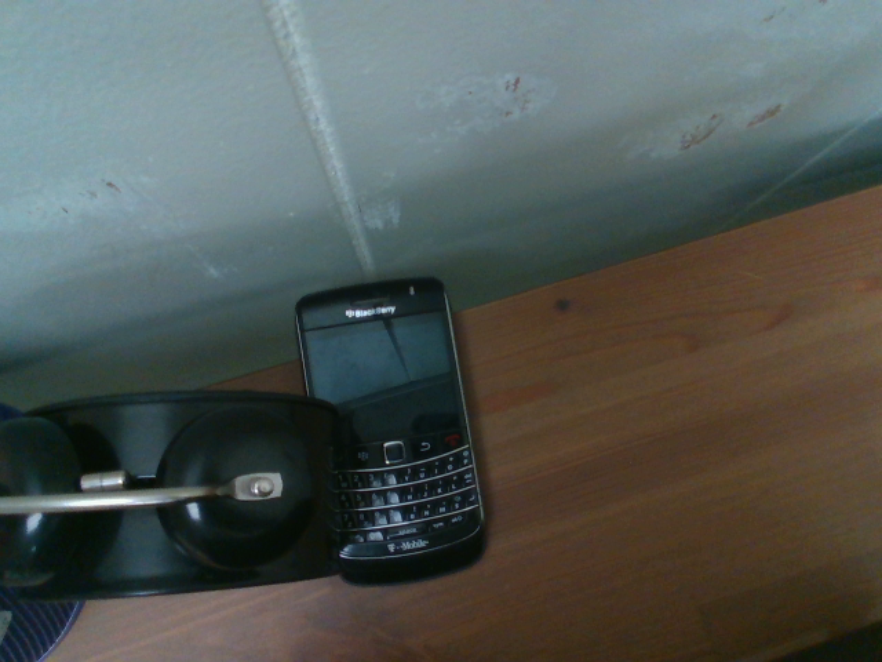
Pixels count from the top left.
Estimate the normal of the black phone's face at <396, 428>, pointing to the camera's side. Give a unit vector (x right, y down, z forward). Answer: x=0.08, y=-0.08, z=-0.99
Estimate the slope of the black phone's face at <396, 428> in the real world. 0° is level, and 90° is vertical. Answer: 3 deg
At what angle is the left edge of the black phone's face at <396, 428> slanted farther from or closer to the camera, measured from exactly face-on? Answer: 1 deg closer to the camera
